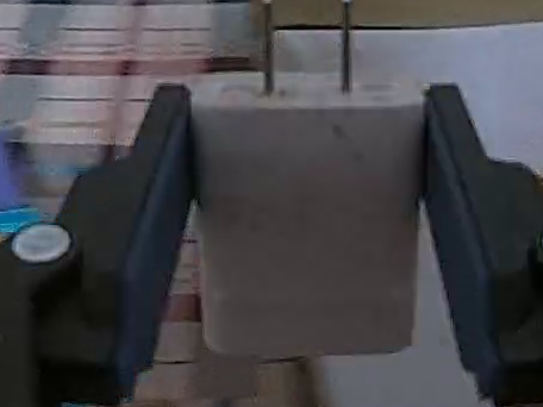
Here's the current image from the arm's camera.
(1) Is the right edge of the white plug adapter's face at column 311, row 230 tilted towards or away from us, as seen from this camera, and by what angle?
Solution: 2 deg towards us
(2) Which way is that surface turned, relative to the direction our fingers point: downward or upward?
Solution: upward
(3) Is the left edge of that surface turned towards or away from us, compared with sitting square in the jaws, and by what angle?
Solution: 3 deg away from us
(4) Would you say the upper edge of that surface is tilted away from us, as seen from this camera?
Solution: nope
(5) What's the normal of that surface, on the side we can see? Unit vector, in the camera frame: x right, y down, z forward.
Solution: (-0.09, 0.43, -0.90)
